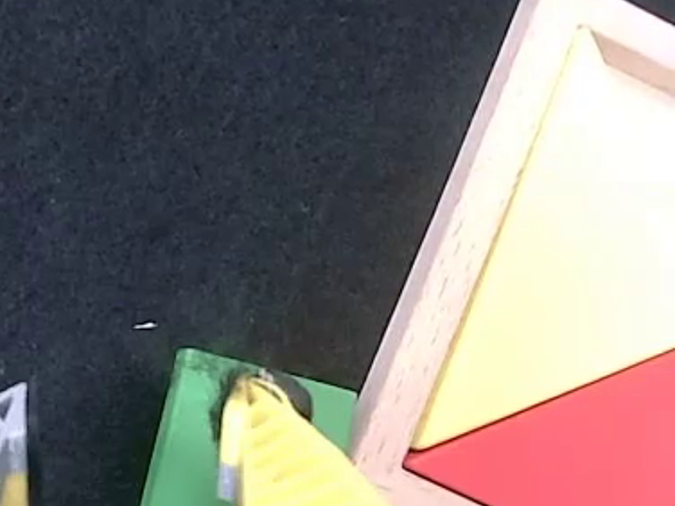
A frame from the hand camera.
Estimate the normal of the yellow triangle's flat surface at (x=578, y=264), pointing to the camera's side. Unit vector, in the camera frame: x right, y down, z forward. x=0.35, y=-0.17, z=-0.92
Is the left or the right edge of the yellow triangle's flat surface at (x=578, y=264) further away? The right edge
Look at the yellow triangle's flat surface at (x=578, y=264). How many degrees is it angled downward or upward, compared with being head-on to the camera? Upward by 11°
